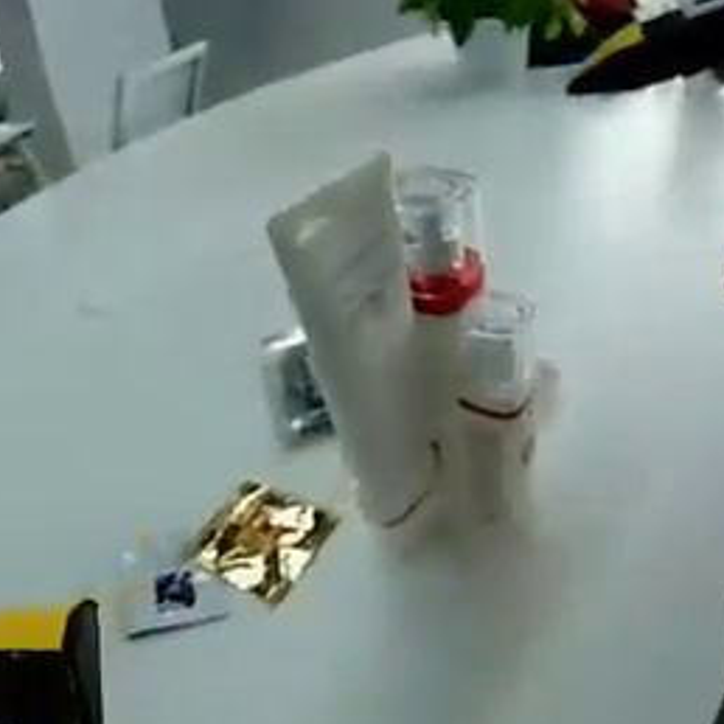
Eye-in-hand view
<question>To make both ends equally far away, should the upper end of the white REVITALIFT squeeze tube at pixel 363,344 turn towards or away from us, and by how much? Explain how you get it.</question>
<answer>Ends: upper 326,164; lower 402,524
Axis, lower to upper (right, down, forward): [-0.18, -0.82, -0.54]
Result: turn it away from us by 35 deg</answer>
